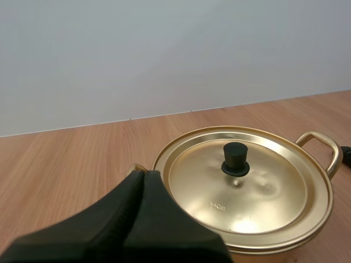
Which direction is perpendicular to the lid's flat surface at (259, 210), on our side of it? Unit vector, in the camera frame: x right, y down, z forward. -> x=-0.05, y=-0.88, z=-0.48
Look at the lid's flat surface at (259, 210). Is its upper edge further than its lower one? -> yes
